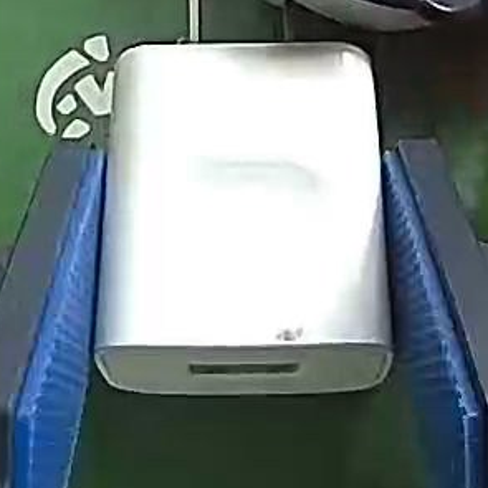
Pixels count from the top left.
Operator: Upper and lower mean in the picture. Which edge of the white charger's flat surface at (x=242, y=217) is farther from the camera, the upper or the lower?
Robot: the upper edge
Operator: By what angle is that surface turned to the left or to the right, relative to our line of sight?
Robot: 1 deg to the right
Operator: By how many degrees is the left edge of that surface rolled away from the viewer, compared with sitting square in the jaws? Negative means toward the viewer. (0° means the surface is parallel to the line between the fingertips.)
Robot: 0
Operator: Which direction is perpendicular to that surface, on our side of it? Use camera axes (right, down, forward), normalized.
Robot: (0.02, -0.39, -0.92)
